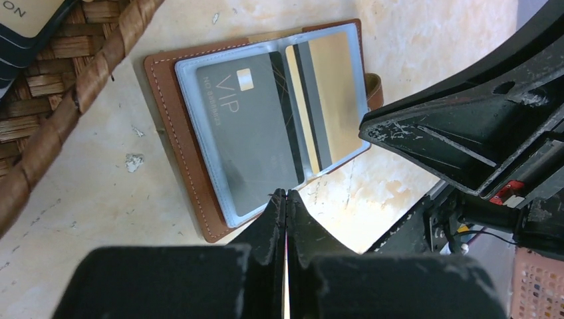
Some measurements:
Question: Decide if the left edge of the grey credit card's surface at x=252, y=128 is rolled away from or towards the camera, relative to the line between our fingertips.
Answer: towards

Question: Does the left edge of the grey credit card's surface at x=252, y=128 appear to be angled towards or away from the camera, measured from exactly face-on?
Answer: towards

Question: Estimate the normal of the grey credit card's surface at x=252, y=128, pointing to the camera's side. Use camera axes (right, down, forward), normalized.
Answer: [0.60, 0.16, -0.78]

